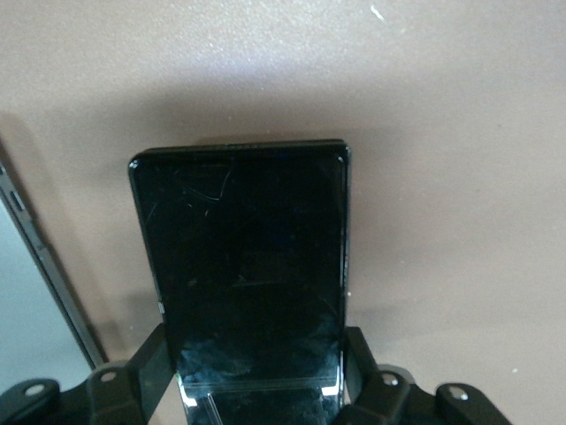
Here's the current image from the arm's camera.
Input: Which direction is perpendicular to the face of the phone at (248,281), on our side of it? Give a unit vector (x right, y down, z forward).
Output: (0.00, 0.36, -0.93)
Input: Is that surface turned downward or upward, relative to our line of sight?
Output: downward
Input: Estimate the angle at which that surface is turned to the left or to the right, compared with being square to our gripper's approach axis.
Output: 0°
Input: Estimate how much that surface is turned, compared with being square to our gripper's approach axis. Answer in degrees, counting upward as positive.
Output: -14
